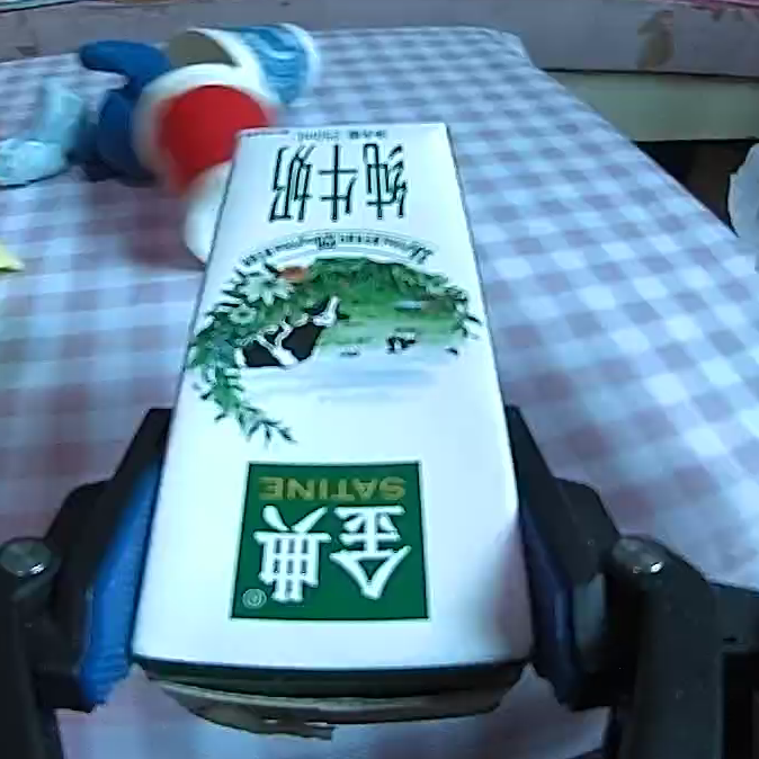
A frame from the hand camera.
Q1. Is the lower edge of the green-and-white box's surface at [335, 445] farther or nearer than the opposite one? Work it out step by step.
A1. Normal (right, down, forward): (0.01, -0.62, -0.79)
Result: Nearer

